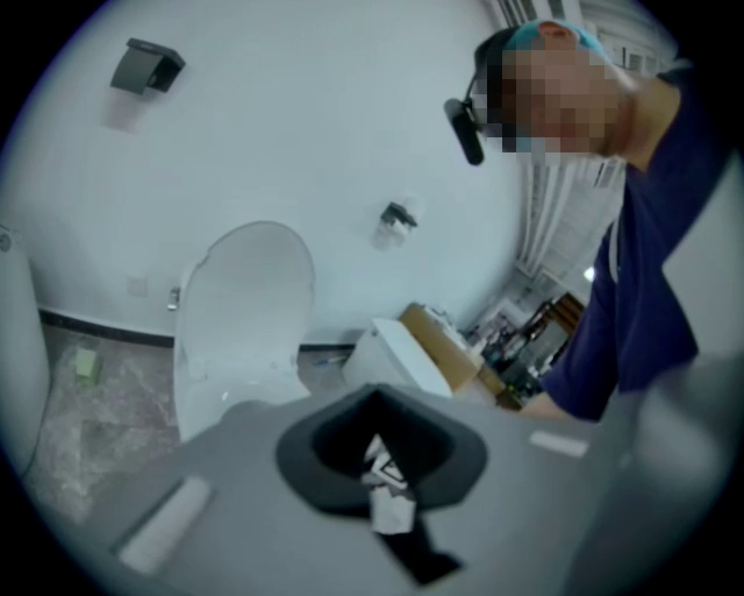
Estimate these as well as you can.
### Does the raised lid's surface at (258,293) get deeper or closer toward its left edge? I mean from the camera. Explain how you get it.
Normal (right, down, forward): x=0.64, y=0.44, z=-0.62
Result: Closer

